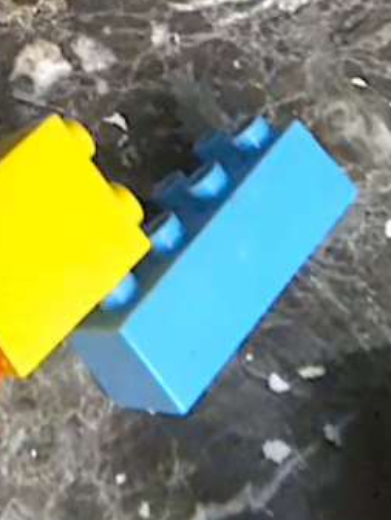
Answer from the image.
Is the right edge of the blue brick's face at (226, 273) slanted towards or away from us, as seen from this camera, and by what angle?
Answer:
30 degrees away.
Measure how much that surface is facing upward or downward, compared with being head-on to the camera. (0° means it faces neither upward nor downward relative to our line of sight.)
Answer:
5 degrees up.
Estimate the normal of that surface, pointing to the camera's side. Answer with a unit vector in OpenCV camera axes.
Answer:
(0.48, -0.08, -0.87)
